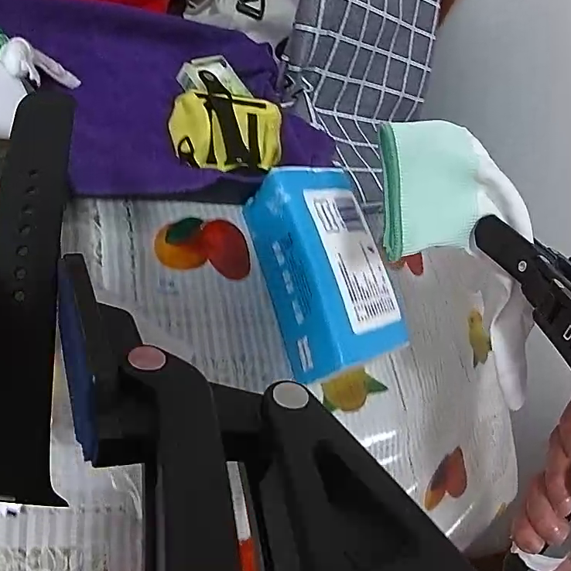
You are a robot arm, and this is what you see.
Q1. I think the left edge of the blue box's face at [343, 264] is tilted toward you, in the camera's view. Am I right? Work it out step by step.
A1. Normal (right, down, forward): [0.58, -0.40, -0.71]
Result: yes

